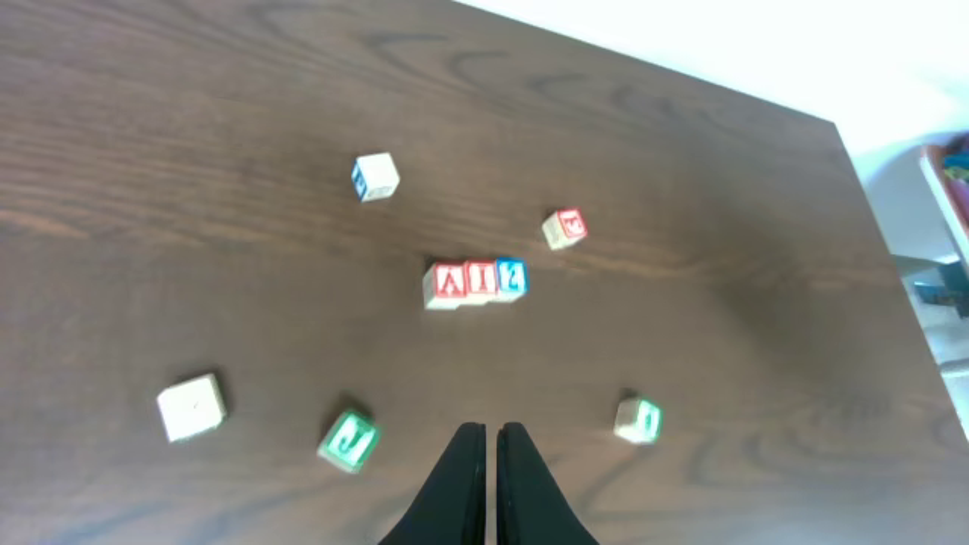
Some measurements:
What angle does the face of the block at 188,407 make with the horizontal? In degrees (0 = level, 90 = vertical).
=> 2°
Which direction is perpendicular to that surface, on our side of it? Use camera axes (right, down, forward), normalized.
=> x=0.39, y=-0.33, z=-0.86
